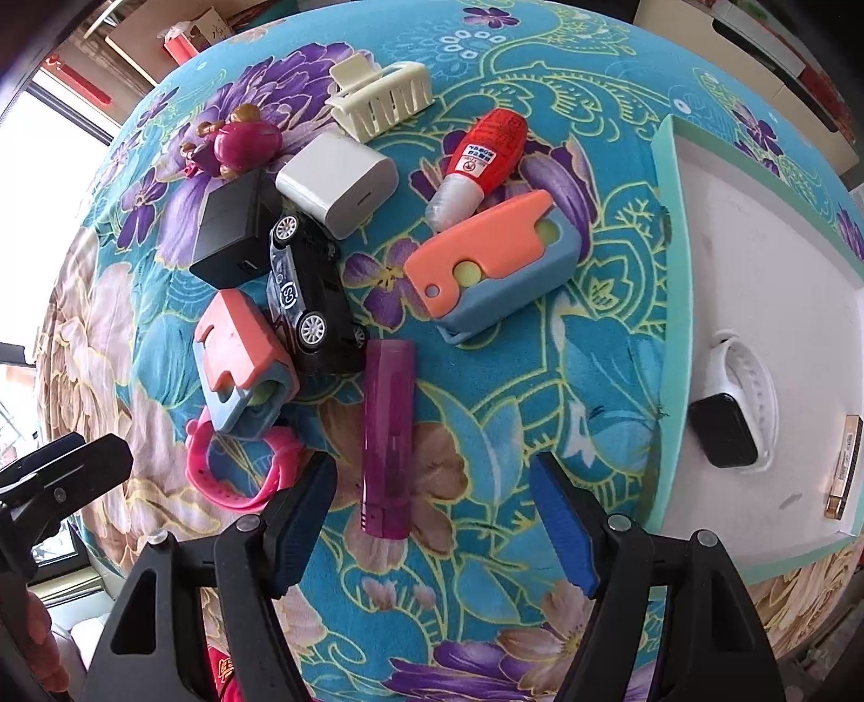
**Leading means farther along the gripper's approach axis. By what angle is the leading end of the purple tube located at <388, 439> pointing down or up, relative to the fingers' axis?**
71 degrees up

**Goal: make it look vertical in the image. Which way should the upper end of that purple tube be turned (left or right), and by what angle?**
turn it 1 degree left

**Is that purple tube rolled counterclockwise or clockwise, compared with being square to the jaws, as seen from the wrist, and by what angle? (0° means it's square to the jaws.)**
2 degrees clockwise

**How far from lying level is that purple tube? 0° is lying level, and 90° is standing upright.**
1 degree

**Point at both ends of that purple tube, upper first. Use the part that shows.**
<392, 339> and <388, 539>

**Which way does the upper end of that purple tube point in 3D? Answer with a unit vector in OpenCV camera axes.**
[0.03, -0.99, 0.14]

